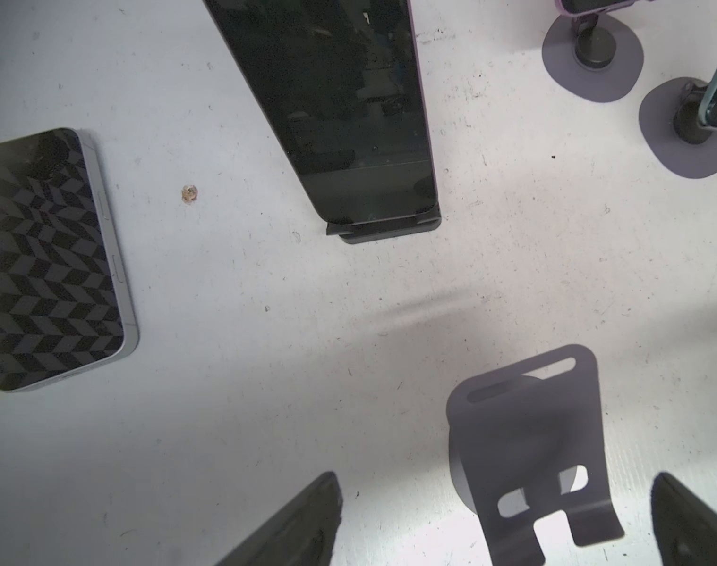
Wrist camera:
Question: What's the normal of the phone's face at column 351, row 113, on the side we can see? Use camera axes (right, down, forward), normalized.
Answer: (0.01, 0.79, -0.62)

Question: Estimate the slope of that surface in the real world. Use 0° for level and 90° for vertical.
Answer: 69°.

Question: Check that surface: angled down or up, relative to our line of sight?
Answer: Down.

